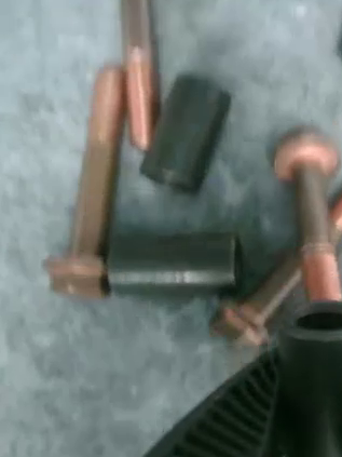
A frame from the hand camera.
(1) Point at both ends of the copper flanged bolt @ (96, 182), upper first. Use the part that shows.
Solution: (115, 65) and (77, 296)
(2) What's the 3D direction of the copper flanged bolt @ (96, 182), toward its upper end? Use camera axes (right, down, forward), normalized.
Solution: (0.13, -0.97, 0.22)
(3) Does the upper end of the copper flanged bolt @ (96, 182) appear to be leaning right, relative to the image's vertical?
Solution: Yes
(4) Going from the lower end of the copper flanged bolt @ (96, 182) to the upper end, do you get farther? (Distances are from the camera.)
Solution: Yes
